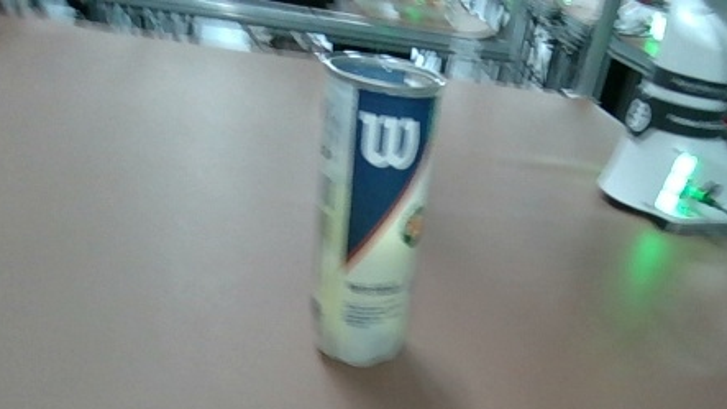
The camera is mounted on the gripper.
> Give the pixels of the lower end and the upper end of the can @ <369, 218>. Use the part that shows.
<361, 364> and <379, 54>
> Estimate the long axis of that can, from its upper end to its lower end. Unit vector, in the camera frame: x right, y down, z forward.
(-0.06, 0.92, 0.40)
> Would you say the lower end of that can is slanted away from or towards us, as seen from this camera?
away
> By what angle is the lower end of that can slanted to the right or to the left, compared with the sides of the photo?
left by 3°
